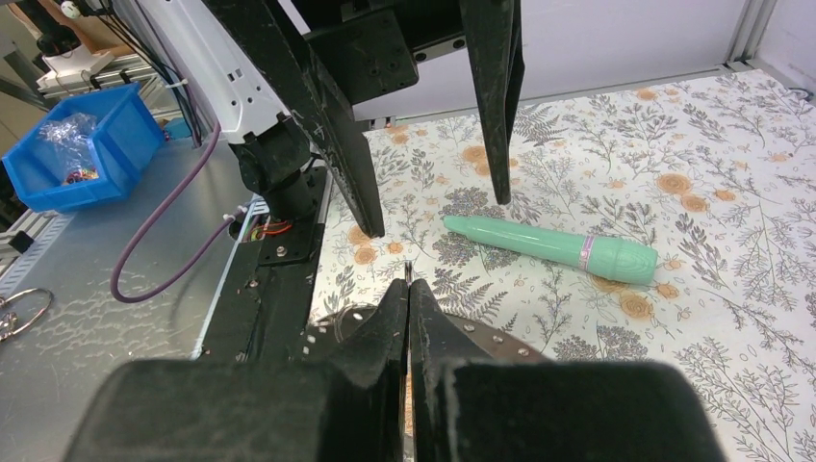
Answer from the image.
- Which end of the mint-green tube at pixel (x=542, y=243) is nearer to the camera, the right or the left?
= Right.
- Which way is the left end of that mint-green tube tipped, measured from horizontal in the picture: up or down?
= Up.
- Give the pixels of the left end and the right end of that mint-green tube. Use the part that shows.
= (x=443, y=221) and (x=654, y=269)
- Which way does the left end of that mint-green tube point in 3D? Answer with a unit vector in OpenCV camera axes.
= (-0.83, -0.21, 0.51)
